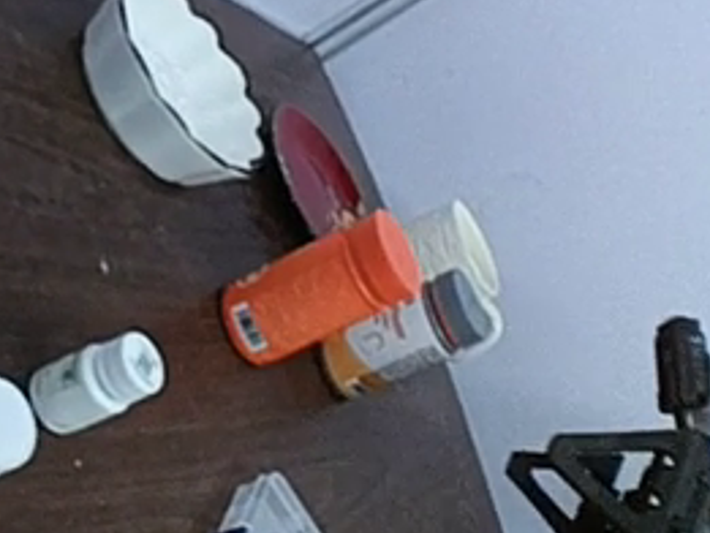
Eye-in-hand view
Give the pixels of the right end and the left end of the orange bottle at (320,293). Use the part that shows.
(410,246) and (229,338)
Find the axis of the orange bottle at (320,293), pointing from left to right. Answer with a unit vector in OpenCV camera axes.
(0.85, -0.43, -0.30)
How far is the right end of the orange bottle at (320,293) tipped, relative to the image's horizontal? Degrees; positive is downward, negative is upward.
-27
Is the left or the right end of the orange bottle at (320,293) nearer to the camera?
The right end
